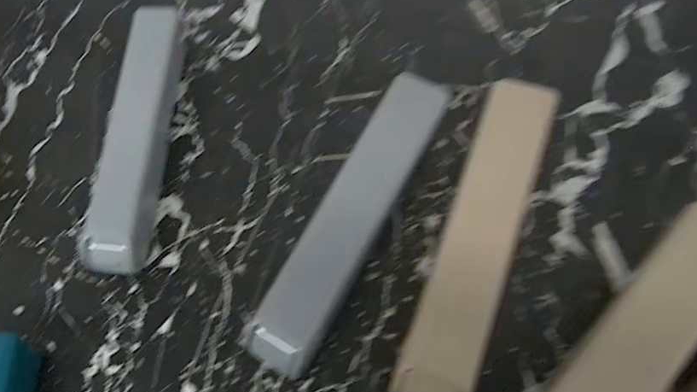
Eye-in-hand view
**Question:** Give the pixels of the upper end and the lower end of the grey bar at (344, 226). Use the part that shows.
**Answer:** (428, 79) and (265, 365)

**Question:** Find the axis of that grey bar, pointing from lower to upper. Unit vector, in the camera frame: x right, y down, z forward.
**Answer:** (0.47, -0.79, 0.40)

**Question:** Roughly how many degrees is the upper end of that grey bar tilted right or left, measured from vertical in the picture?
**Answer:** 30 degrees right

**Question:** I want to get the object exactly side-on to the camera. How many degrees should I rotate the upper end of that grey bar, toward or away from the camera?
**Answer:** Turn it 23 degrees toward the camera

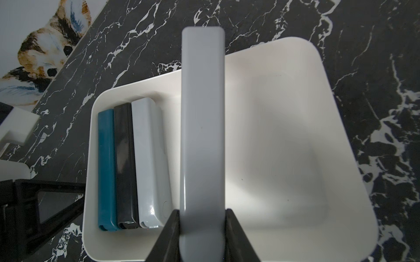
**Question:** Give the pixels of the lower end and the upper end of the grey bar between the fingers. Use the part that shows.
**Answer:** (202, 261) and (203, 26)

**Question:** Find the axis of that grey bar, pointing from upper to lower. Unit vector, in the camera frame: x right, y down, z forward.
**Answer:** (0.00, 0.99, -0.12)

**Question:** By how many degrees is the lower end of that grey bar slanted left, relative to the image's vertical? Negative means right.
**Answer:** 0

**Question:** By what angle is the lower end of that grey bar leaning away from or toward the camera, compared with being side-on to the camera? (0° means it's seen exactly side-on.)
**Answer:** 6 degrees toward

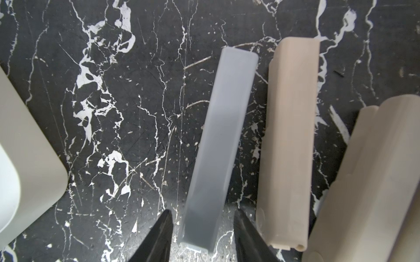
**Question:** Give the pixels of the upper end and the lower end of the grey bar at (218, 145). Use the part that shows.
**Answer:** (242, 49) and (192, 249)

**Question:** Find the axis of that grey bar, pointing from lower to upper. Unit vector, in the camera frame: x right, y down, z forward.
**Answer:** (0.26, -0.96, 0.08)

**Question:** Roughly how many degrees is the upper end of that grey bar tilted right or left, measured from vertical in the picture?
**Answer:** 14 degrees right

